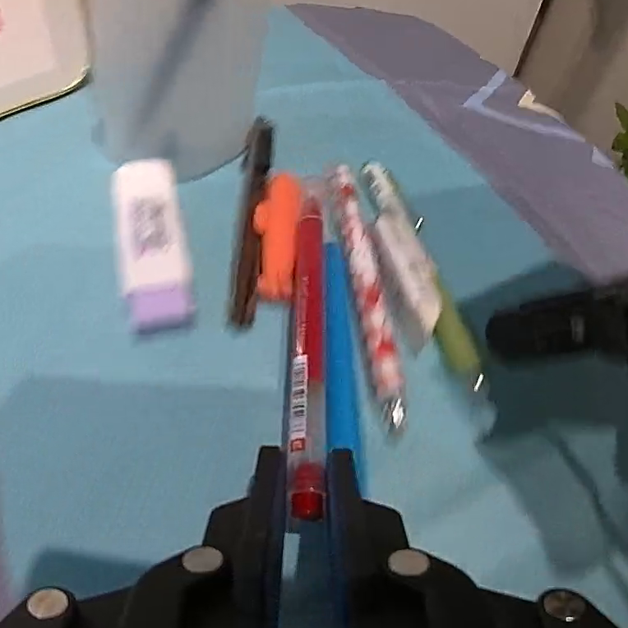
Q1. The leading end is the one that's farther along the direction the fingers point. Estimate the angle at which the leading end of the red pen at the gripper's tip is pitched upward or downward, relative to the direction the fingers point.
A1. Upward by 36°.

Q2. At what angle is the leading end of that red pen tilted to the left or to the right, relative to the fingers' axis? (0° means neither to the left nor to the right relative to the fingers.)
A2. To the right by 1°.

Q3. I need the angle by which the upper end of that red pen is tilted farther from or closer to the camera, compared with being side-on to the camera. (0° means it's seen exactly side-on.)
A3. Farther from the camera by 42°.

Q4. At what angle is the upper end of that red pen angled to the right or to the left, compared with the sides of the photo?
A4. To the right by 1°.

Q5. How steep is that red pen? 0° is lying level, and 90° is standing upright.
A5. 2°.

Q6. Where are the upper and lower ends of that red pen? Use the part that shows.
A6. (310, 189) and (305, 519)

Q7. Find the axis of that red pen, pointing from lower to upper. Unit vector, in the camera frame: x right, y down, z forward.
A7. (0.00, -0.75, 0.67)

